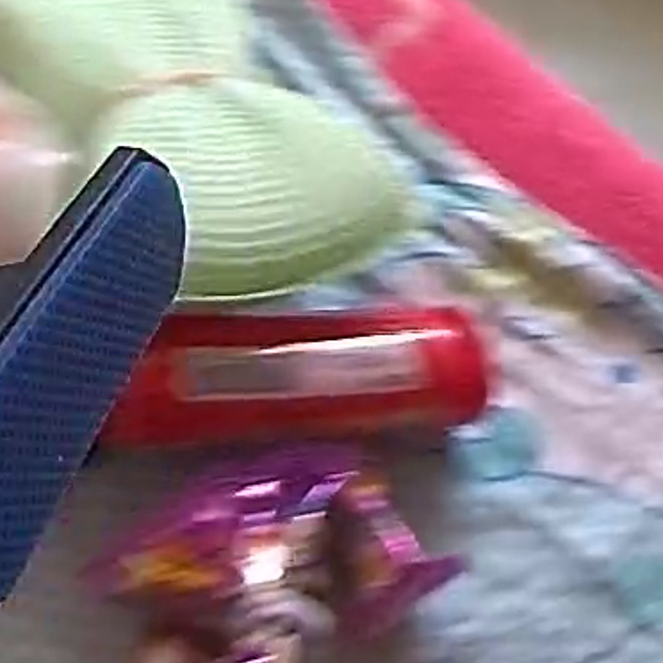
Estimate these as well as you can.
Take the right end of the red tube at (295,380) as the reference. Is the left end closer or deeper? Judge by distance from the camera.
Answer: Closer
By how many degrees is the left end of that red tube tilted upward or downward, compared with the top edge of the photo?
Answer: Down by 4 degrees
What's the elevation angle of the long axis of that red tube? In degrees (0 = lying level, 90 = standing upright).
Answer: 11 degrees
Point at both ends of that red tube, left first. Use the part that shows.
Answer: (95,389) and (494,360)
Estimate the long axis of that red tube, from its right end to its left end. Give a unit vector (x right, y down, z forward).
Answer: (-0.91, 0.08, -0.41)
